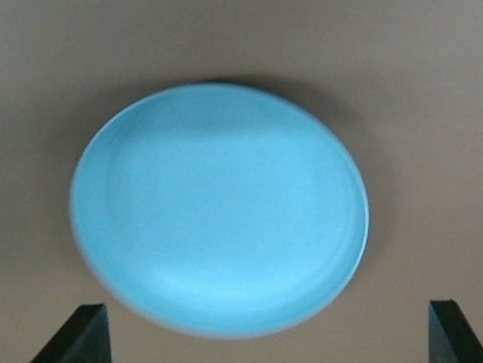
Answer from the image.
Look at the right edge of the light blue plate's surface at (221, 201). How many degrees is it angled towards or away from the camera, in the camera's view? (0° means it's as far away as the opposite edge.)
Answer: towards by 10°
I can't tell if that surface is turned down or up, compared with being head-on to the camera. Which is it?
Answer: down
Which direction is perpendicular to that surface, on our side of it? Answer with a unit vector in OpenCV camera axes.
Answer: [-0.11, 0.49, -0.86]
